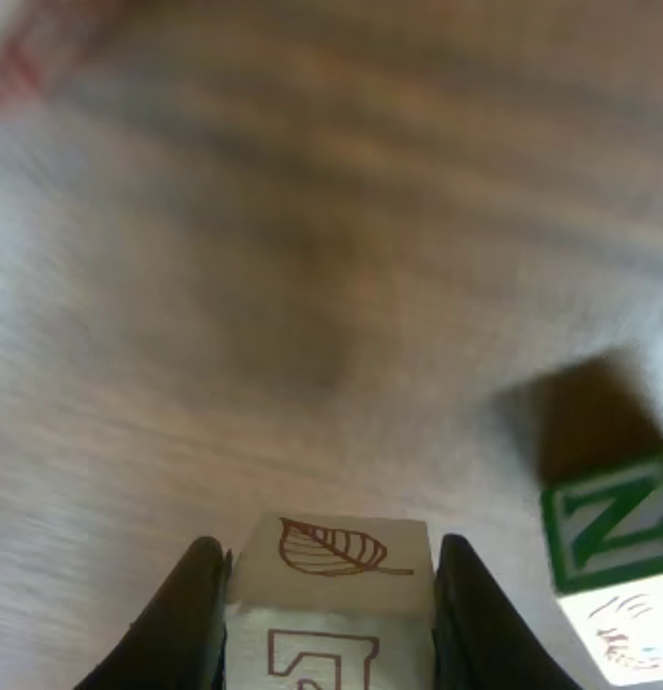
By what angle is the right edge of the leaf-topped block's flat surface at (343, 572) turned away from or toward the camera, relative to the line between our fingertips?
3° away
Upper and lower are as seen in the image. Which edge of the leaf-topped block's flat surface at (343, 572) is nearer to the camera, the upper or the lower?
lower
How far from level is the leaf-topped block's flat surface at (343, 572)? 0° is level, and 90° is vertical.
79°
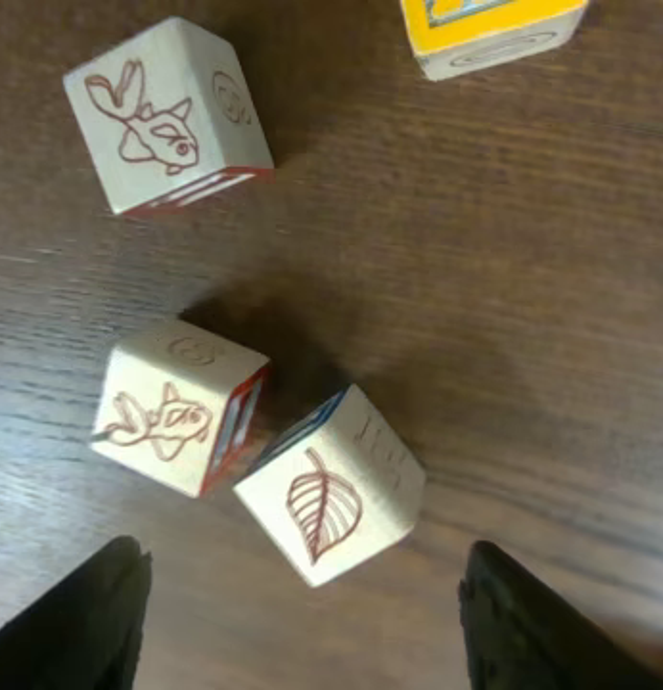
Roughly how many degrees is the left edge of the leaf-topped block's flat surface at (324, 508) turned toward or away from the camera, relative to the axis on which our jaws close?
15° away
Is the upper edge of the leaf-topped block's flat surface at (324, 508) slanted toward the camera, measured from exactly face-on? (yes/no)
yes
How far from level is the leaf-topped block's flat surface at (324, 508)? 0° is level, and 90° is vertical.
1°
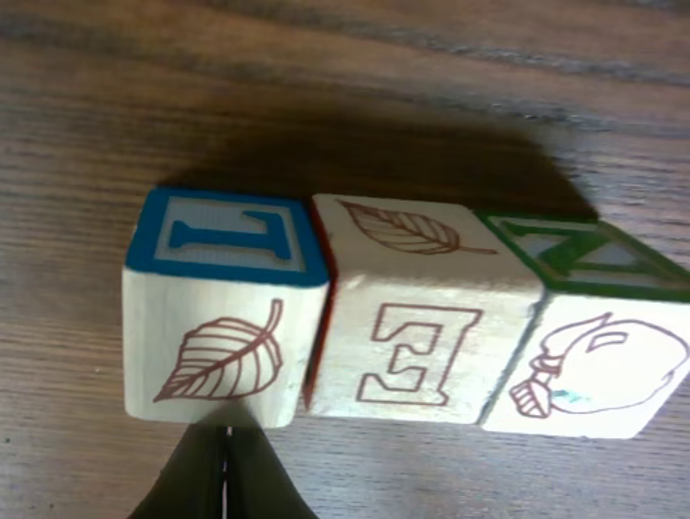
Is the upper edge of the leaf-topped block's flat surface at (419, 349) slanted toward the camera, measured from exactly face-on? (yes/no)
yes
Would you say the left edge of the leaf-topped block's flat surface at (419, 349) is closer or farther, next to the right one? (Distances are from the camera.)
closer
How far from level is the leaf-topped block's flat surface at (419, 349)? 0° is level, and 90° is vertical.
0°
